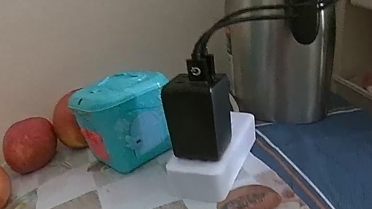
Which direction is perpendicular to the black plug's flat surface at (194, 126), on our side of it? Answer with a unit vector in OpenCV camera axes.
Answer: x=-0.31, y=0.43, z=-0.85
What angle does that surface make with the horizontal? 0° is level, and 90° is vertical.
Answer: 89°.
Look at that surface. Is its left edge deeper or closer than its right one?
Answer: Deeper.
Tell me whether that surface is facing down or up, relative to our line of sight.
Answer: Down.
